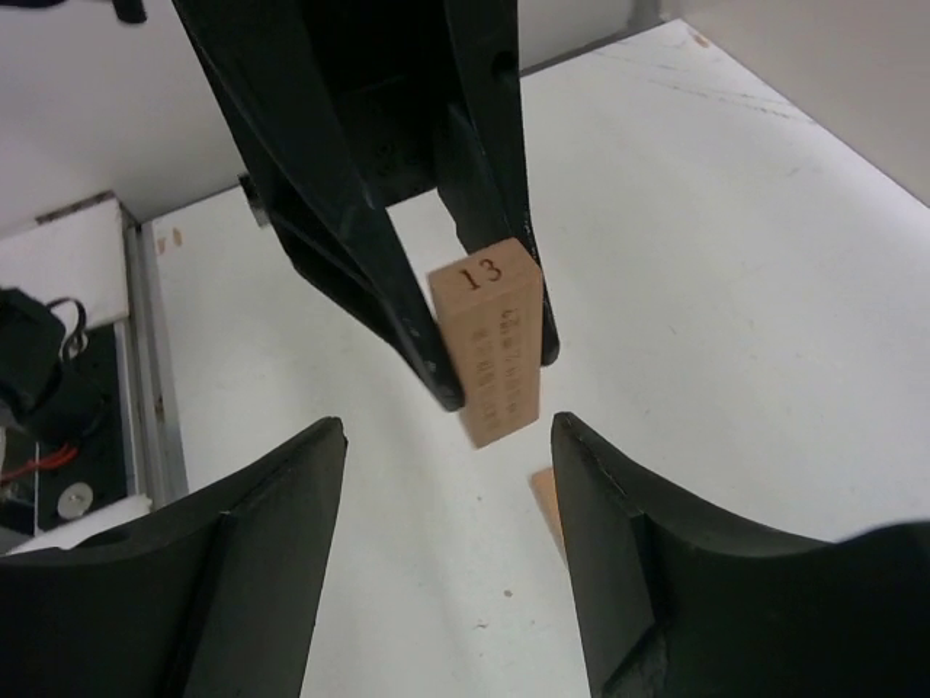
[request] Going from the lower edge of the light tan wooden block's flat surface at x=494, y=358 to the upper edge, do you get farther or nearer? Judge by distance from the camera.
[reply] Nearer.
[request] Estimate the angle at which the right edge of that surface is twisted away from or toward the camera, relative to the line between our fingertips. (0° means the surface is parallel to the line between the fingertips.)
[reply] 17° away from the camera.
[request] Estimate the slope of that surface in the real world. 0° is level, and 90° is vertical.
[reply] 84°.
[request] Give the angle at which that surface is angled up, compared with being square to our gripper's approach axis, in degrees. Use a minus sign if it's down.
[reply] 1
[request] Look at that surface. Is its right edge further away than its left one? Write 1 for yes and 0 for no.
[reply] 1
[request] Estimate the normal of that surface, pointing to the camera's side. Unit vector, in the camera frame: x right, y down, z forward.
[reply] [0.29, 0.72, -0.64]
